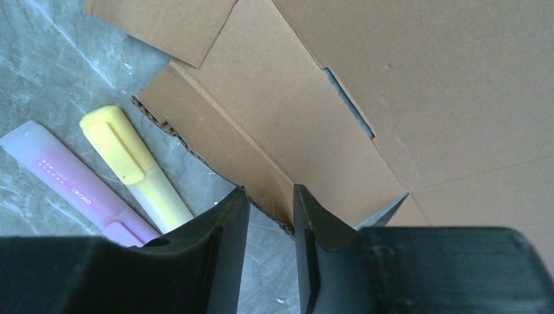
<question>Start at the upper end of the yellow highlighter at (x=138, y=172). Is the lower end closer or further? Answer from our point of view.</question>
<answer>Further</answer>
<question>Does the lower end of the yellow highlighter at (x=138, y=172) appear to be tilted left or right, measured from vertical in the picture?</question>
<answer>Right</answer>
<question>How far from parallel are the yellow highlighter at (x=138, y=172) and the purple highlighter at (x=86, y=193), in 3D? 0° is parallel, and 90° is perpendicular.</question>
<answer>13°</answer>
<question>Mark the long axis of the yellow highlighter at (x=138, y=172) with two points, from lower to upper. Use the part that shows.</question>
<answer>(x=179, y=227) and (x=94, y=110)</answer>
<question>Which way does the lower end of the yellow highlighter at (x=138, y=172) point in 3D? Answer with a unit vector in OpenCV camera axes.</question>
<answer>[0.31, 0.80, 0.52]</answer>
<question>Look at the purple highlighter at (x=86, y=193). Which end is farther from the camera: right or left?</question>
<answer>The right end</answer>
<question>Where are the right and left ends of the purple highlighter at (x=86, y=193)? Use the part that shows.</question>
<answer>(x=148, y=246) and (x=13, y=130)</answer>
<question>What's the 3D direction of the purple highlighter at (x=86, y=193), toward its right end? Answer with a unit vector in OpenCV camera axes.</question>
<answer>[0.51, 0.74, 0.43]</answer>
